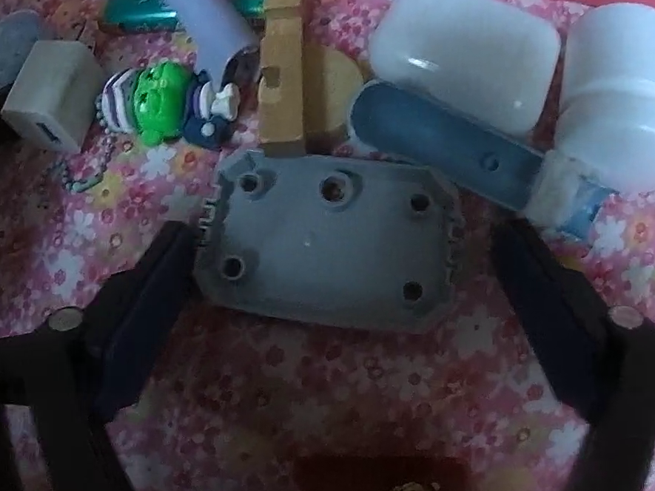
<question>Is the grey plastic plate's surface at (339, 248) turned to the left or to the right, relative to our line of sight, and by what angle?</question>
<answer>To the left by 4°</answer>
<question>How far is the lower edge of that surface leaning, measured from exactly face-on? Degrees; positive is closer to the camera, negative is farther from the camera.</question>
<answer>11</answer>
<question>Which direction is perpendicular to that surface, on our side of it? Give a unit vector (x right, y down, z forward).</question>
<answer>(-0.09, -0.20, -0.98)</answer>
